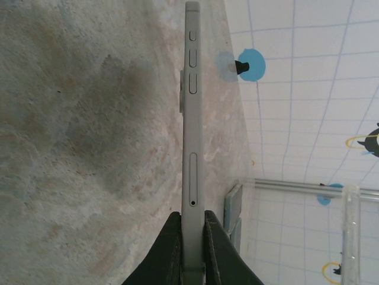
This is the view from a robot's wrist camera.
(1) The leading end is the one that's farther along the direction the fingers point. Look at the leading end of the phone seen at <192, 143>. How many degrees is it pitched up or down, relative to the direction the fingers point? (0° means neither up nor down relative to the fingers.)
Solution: 42 degrees up.
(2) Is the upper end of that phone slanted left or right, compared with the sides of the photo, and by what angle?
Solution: 0 degrees.
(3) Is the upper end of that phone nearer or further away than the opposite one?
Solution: Further away.
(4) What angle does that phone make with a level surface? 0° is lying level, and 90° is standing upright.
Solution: 10 degrees.
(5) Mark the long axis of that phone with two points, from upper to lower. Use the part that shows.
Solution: <192, 2> and <193, 284>
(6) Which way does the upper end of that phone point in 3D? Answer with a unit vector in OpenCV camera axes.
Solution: [0.00, -0.93, 0.36]
